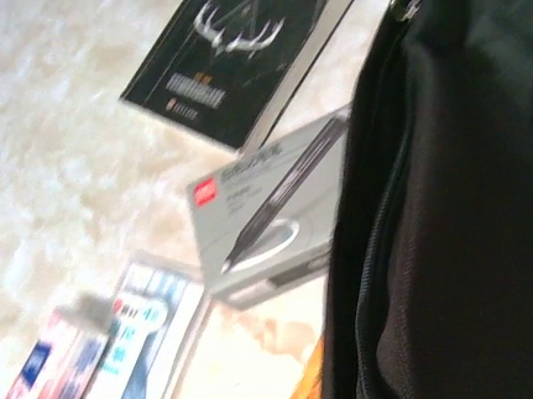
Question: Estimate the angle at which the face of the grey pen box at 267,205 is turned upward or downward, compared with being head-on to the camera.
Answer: 28° up.

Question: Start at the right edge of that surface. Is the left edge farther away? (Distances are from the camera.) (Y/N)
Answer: Y

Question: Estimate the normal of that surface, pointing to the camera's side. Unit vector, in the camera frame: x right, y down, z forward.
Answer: [-0.47, -0.43, -0.77]

